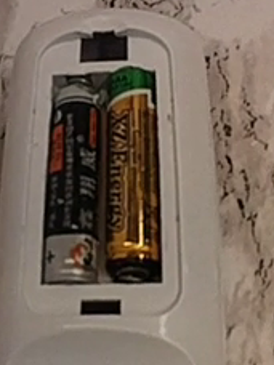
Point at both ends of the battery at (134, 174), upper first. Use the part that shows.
(133, 66) and (133, 282)

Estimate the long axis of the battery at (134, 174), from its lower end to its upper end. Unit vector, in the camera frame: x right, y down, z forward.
x=0.00, y=-0.91, z=0.42

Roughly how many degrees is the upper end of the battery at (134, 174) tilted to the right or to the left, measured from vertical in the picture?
0°.

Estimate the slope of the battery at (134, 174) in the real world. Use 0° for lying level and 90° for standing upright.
1°.

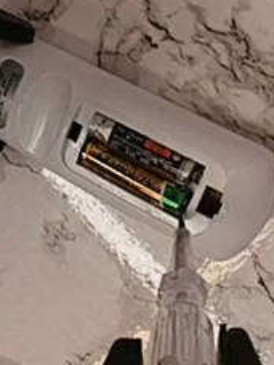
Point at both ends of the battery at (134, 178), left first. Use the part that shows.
(81, 149) and (187, 206)

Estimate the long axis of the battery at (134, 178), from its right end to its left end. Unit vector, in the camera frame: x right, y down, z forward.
x=-0.84, y=-0.46, z=0.30

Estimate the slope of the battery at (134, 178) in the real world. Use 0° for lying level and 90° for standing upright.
0°.

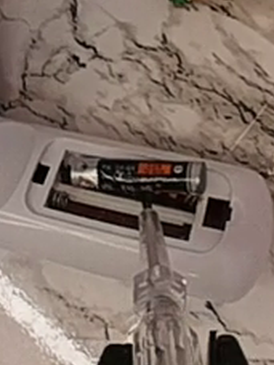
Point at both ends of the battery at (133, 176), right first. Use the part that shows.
(206, 179) and (61, 171)

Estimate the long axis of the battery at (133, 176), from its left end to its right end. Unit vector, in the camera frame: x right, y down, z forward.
x=0.97, y=0.06, z=-0.23

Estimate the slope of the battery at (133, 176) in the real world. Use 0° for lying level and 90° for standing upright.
0°.

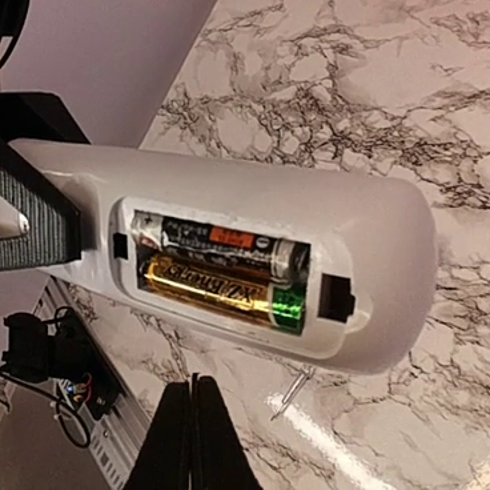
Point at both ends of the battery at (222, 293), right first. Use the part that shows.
(306, 314) and (139, 268)

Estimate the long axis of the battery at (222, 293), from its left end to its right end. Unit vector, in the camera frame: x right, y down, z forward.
x=0.89, y=0.19, z=-0.42

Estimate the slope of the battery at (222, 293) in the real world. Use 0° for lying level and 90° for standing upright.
17°.

